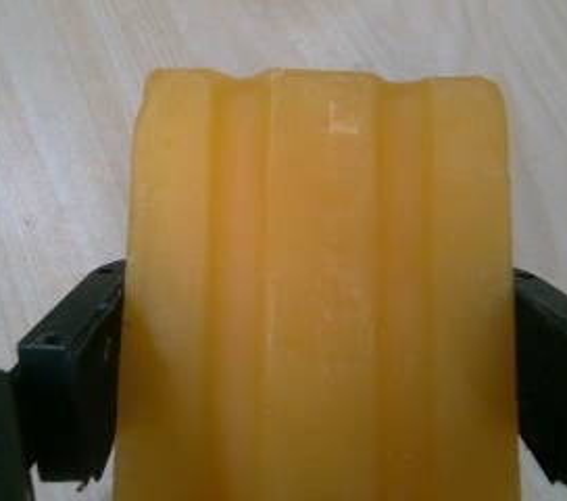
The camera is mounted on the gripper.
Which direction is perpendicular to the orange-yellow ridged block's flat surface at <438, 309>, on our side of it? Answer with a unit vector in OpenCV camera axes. x=0.04, y=-0.08, z=-1.00
